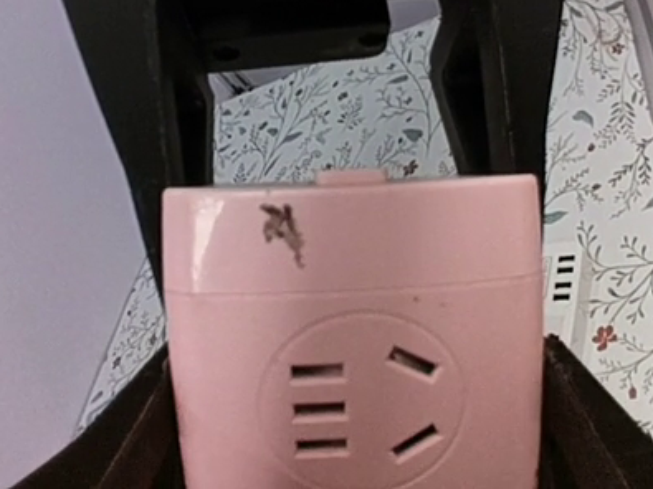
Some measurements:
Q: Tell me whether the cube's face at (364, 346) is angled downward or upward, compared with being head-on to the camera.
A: downward
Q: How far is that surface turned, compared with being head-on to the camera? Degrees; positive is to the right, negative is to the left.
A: 4
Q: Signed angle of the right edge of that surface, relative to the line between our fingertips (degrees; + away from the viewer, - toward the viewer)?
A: 3
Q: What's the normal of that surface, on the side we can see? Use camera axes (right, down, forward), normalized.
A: (-0.01, 0.10, -1.00)
